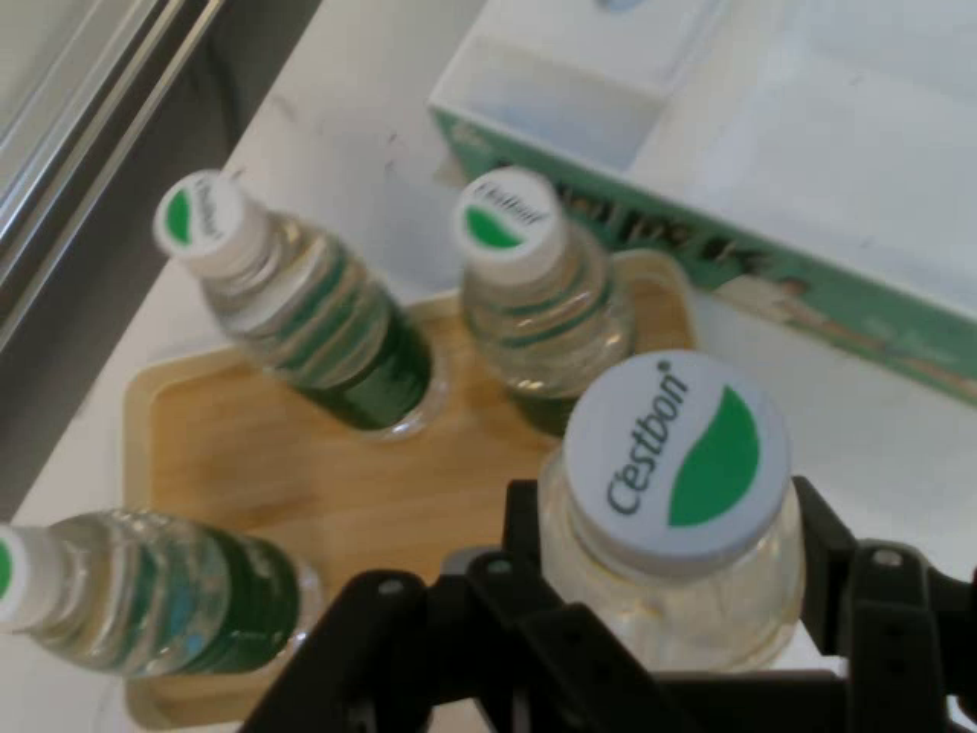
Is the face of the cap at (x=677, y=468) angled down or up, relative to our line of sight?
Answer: Up.
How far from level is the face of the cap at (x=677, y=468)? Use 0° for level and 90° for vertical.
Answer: 15 degrees.
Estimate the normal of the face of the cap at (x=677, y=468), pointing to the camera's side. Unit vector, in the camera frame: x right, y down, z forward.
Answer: x=-0.10, y=-0.50, z=-0.86
